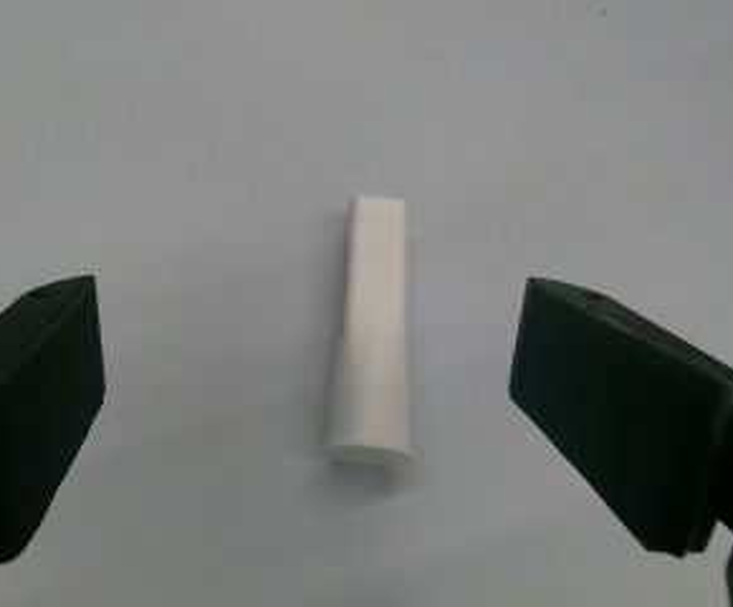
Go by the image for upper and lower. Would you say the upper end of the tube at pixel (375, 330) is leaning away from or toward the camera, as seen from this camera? away
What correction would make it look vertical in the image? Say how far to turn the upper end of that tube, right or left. turn it left by 2 degrees
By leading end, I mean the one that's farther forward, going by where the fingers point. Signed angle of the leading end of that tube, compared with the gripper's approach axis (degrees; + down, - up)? -42
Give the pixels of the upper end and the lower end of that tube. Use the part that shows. (378, 195) and (371, 466)
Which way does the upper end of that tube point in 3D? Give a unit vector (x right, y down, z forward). (0.03, -0.86, 0.51)
